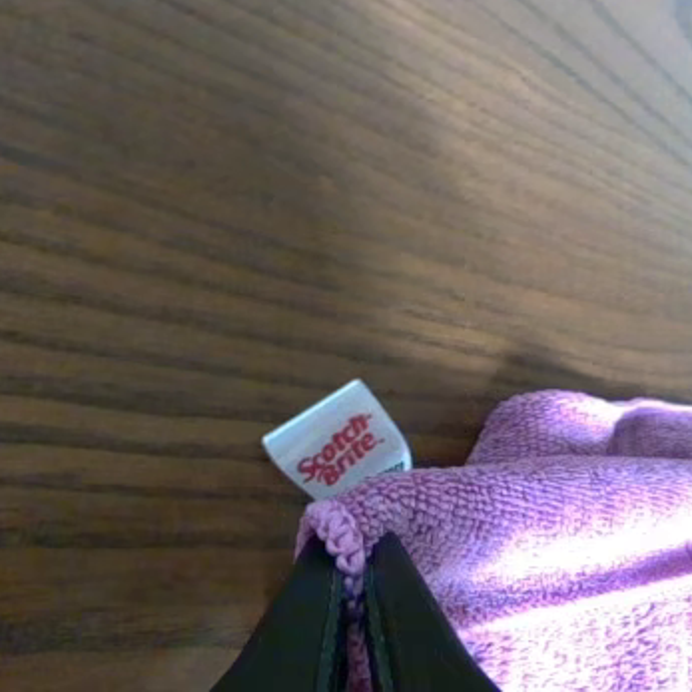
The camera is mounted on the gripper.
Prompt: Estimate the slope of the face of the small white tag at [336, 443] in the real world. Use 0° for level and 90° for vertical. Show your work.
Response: Normal (right, down, forward): (0.61, -0.11, -0.78)
Up: (0.63, -0.08, -0.77)
Result: 2°

